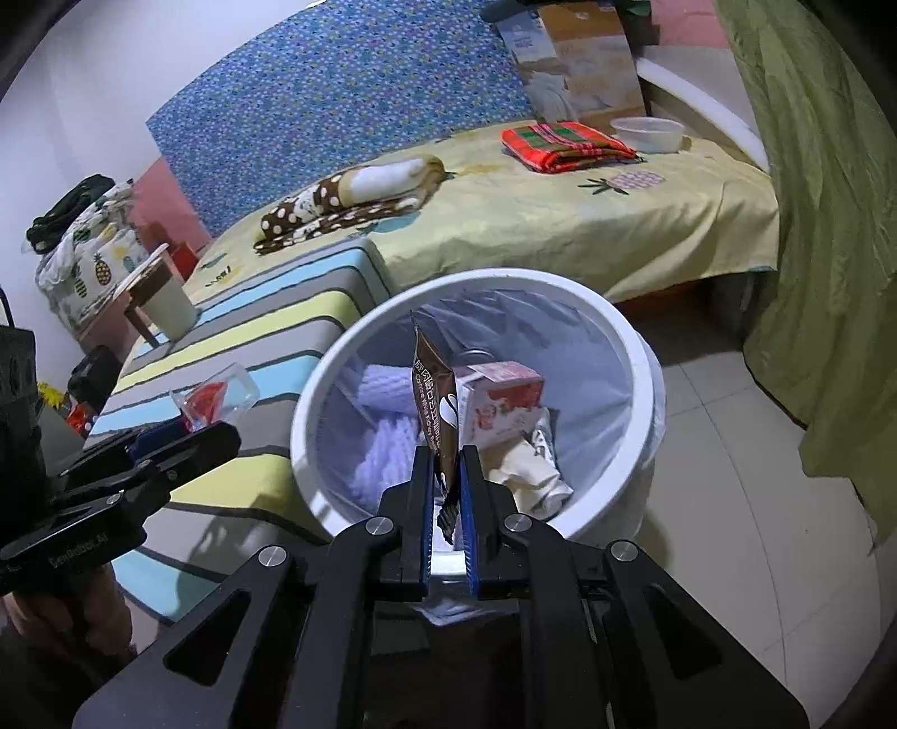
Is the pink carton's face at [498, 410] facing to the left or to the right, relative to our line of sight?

Right

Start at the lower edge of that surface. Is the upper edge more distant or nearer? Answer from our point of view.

Nearer

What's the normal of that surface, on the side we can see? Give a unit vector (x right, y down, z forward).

(0.51, 0.29, -0.81)

